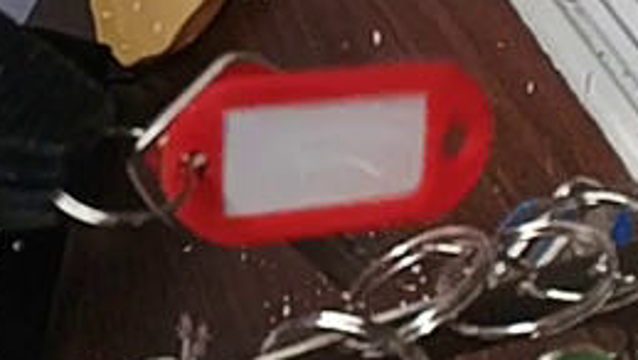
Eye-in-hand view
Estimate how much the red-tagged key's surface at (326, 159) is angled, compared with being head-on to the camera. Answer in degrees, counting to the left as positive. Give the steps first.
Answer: Normal (right, down, forward): (0.41, 0.28, -0.87)
Result: -25
